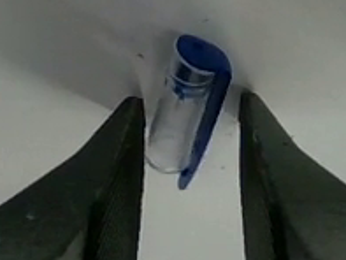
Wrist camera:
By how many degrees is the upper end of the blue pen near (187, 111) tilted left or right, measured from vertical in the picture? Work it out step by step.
Ends: upper (212, 42); lower (161, 182)
Result: Right by 20 degrees.
